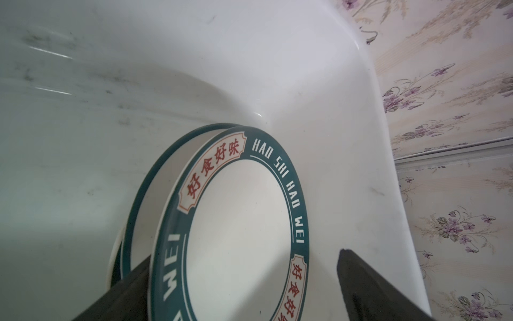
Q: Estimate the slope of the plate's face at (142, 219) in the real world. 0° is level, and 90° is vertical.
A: 10 degrees
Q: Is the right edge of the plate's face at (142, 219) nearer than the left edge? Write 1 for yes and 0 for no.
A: 0
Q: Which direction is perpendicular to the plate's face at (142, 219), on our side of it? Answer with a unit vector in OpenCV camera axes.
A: x=0.72, y=-0.18, z=-0.67
